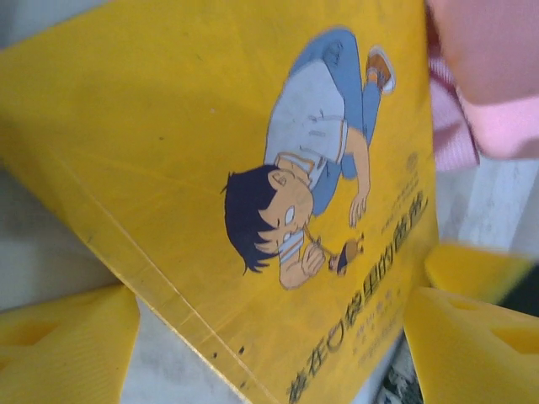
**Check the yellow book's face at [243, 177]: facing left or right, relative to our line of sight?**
Right

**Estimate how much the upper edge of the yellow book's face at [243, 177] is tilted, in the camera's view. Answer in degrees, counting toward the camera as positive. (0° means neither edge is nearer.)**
13

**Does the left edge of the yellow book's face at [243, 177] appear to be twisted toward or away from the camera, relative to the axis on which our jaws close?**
Toward the camera

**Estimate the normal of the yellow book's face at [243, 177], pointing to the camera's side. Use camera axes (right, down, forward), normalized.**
x=0.64, y=0.25, z=-0.73

